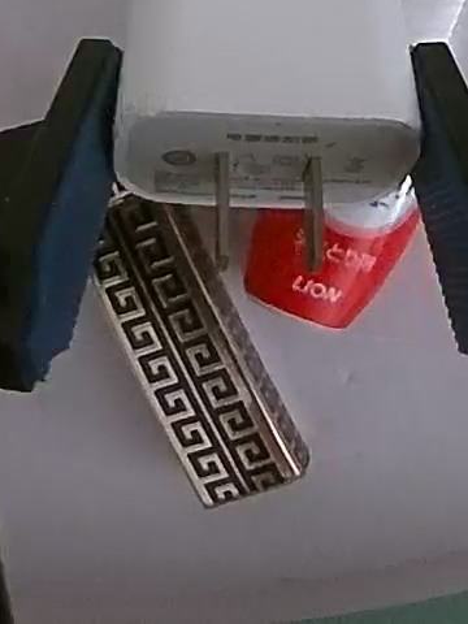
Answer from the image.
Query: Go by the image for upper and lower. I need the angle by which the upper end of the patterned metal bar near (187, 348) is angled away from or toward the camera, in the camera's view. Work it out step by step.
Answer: Ends: upper (115, 197); lower (266, 494)
Axis, lower to upper (right, down, forward): [-0.42, -0.89, -0.17]
Result: toward by 11°
